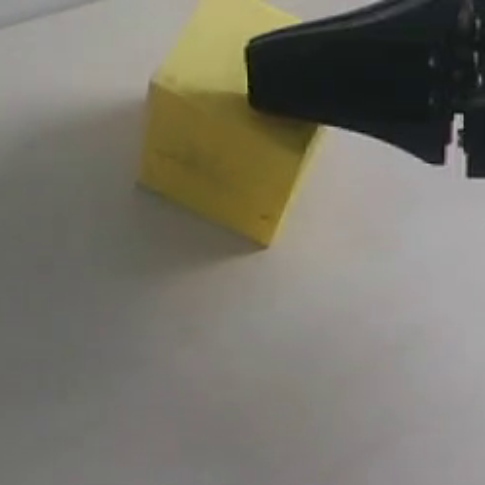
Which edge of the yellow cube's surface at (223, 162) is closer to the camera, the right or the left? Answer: Right.
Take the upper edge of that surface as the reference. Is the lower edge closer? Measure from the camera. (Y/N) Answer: N
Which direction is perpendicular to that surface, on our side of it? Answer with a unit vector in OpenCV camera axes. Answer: x=-0.38, y=0.77, z=-0.51
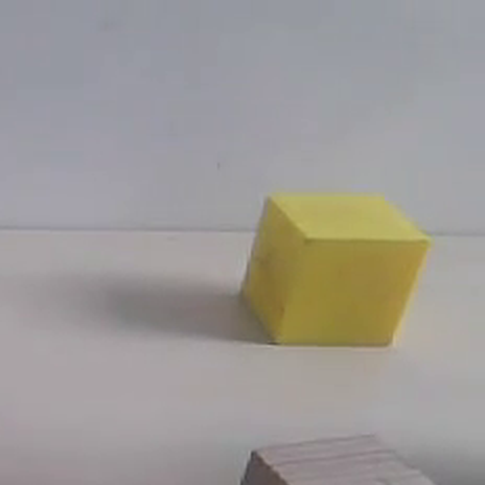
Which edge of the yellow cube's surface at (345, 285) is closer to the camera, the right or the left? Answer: Left.
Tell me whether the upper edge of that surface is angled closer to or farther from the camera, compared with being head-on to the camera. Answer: Closer.
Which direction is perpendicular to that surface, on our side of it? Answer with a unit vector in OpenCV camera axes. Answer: x=0.27, y=0.49, z=-0.83
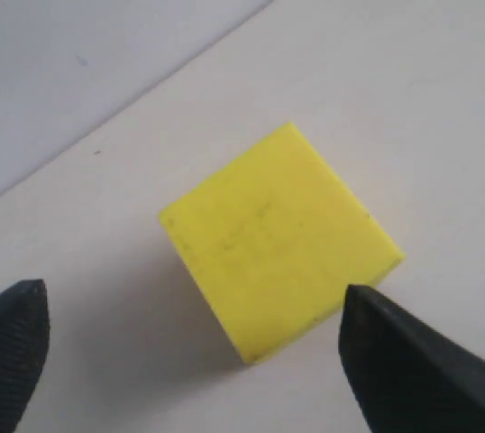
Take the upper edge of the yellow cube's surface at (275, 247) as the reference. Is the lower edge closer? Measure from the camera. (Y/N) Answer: Y
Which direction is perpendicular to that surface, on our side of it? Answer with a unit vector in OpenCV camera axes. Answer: x=-0.15, y=-0.28, z=-0.95
